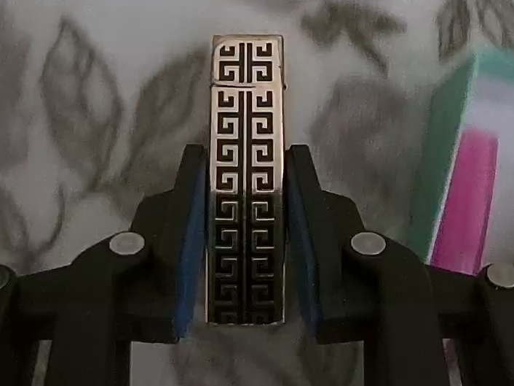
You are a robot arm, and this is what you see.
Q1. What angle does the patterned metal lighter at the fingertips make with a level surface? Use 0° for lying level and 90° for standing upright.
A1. 3 degrees

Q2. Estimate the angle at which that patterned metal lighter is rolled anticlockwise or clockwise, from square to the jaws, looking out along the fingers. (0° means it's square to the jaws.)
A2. 3 degrees clockwise

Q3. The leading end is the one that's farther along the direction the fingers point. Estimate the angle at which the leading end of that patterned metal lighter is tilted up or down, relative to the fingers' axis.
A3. 49 degrees up

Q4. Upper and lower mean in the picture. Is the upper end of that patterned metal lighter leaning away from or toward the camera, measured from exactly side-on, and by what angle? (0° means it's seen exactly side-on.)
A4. 9 degrees away from the camera

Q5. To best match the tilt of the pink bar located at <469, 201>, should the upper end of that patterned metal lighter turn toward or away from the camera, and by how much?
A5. turn it 4 degrees toward the camera

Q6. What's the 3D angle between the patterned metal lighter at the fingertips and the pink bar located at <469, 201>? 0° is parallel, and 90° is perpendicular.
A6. 14 degrees

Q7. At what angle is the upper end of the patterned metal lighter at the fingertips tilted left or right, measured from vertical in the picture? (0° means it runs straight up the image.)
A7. 2 degrees right

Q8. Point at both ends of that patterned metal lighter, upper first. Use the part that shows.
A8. <251, 34> and <240, 326>

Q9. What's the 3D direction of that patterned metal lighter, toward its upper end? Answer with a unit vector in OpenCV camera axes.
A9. (0.03, -0.99, 0.12)

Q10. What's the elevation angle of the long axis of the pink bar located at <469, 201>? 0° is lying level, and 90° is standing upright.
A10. 1 degree

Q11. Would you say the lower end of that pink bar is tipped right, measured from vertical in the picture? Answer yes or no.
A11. no

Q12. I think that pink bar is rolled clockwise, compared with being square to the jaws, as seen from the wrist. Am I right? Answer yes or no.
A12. yes

